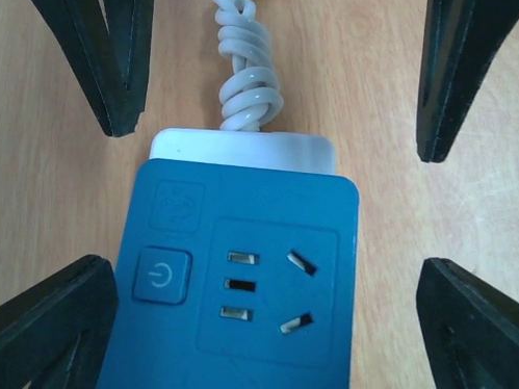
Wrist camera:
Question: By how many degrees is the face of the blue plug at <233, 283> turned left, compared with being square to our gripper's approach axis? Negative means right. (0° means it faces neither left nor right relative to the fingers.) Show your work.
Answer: Normal (right, down, forward): [-0.07, -0.20, -0.98]
Fingers: [0.03, -0.56, 0.83]
Result: 4

